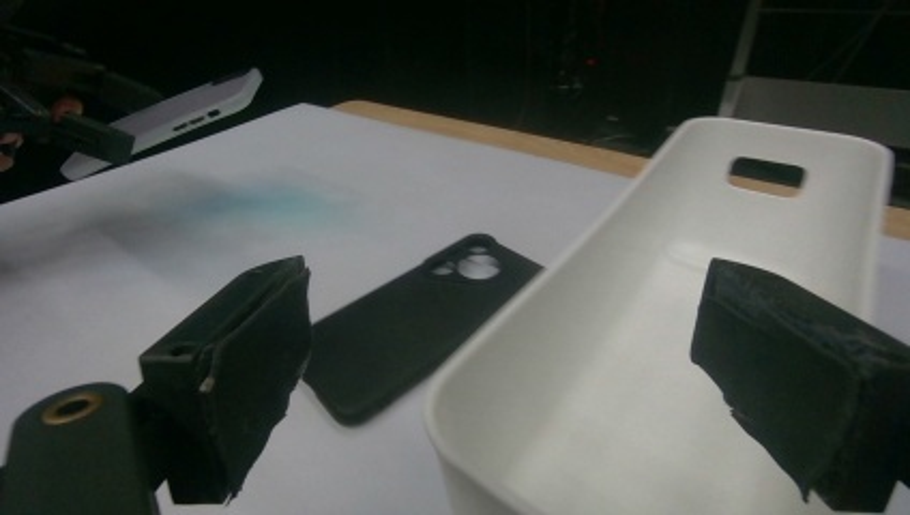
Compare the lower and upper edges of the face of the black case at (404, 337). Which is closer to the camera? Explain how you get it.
Normal (right, down, forward): x=-0.07, y=-0.81, z=-0.59
Result: the lower edge
